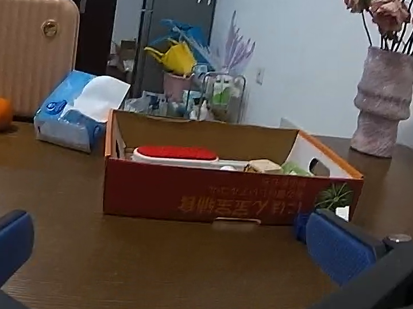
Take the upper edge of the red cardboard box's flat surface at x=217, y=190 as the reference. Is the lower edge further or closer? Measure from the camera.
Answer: further
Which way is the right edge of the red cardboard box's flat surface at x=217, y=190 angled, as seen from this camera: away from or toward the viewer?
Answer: away from the viewer
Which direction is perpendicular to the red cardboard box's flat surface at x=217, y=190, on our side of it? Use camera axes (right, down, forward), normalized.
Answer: (0.19, 0.40, -0.90)
